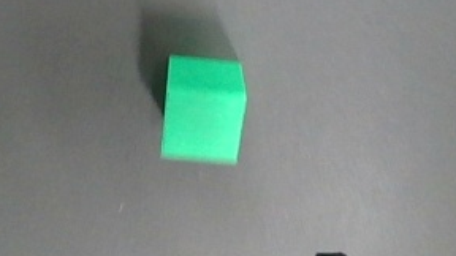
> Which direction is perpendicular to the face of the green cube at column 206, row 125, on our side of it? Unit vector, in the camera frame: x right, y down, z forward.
x=0.03, y=0.45, z=-0.89
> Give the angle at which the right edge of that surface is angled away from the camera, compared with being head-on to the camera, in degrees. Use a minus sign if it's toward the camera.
0
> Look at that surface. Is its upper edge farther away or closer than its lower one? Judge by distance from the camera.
Closer
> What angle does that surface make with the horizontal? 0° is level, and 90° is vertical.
4°
